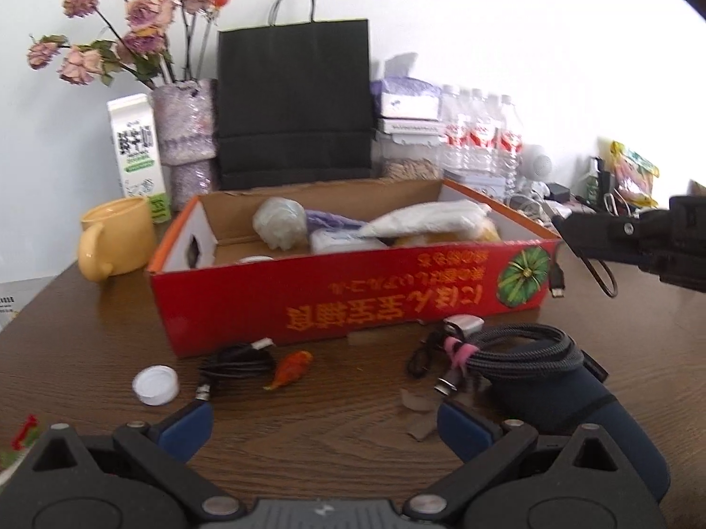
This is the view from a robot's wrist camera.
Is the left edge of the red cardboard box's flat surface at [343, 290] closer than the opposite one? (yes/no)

yes

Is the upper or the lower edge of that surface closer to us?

upper

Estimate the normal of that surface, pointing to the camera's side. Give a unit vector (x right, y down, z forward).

(0.26, 0.46, -0.85)

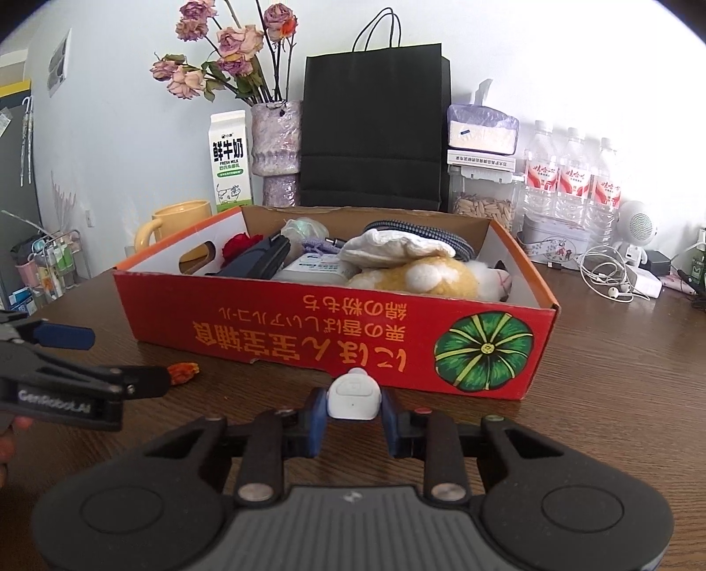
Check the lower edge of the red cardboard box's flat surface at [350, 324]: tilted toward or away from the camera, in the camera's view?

away

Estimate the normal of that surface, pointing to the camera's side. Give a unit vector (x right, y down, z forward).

(-0.22, 0.45, -0.87)

